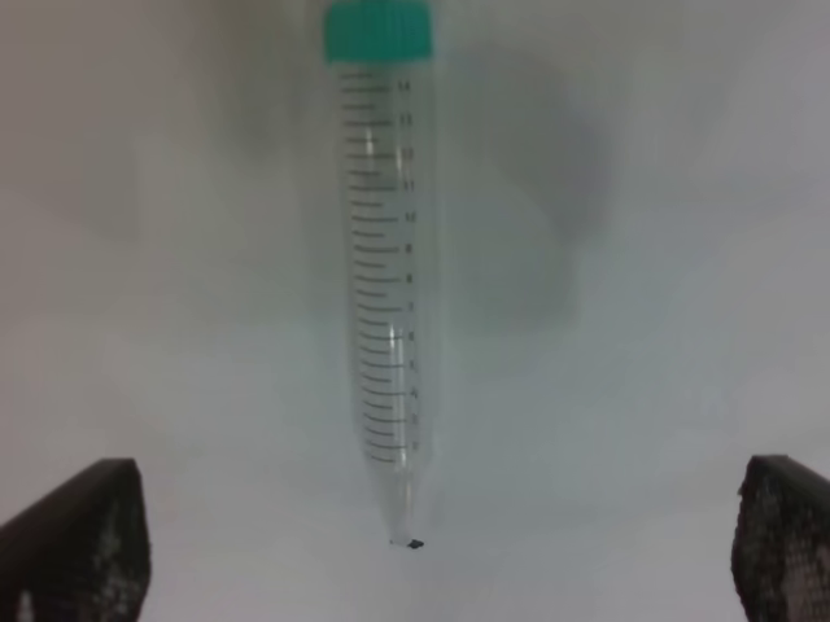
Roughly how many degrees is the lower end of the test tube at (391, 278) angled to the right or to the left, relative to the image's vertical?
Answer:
1 degree right
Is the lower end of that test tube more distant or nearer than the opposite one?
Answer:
more distant
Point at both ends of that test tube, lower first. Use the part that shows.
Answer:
(396, 548) and (385, 0)
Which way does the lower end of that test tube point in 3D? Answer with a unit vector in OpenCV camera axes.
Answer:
x=0.01, y=0.97, z=0.25
